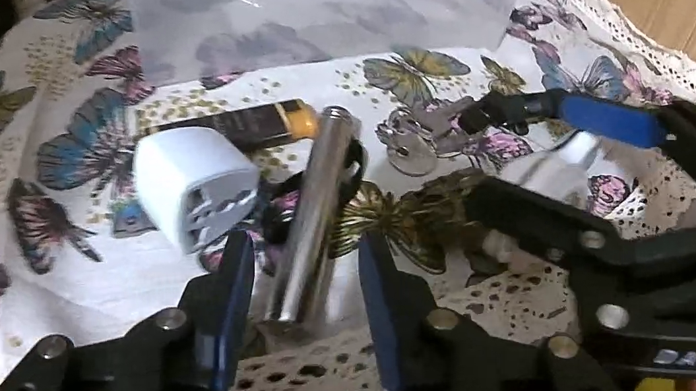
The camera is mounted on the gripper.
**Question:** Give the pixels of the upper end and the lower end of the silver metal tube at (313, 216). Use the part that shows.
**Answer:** (337, 106) and (288, 326)

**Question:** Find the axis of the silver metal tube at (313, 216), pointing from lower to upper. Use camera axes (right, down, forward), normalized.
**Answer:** [0.12, -0.77, 0.62]

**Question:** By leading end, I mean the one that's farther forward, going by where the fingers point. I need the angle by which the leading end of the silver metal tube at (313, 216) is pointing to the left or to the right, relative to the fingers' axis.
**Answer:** 13 deg right

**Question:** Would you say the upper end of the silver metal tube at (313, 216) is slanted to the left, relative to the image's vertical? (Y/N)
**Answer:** N

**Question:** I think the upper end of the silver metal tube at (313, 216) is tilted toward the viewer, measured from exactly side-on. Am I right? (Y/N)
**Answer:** N

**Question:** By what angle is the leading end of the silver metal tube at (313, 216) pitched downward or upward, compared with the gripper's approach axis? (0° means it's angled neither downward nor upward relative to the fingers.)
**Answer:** 29 deg up

